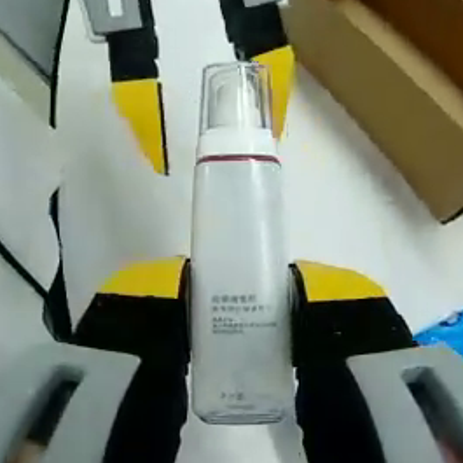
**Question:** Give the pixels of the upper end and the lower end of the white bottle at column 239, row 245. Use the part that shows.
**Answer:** column 236, row 62 and column 240, row 425

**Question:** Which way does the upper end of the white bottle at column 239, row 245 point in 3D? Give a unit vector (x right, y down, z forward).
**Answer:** x=0.00, y=-0.97, z=0.24

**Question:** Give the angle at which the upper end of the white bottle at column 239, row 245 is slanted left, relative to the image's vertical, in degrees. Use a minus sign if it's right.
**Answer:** 1

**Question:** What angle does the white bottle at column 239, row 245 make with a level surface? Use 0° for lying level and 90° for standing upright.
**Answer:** 5°

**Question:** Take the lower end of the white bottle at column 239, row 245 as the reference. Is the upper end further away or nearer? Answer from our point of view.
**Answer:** Further away

